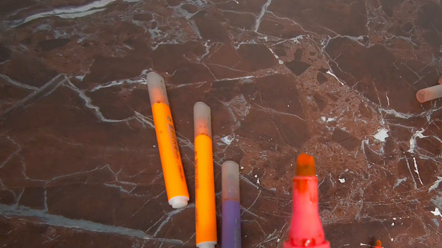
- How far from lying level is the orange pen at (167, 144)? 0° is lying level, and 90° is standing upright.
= 0°
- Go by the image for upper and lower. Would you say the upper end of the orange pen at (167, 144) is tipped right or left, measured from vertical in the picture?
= left
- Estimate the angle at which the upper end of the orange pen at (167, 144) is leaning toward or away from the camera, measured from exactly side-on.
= 37° away from the camera
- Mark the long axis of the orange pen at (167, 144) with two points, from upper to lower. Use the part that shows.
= (153, 72) and (180, 207)
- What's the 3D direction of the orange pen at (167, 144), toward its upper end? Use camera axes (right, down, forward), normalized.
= (-0.20, -0.77, 0.60)
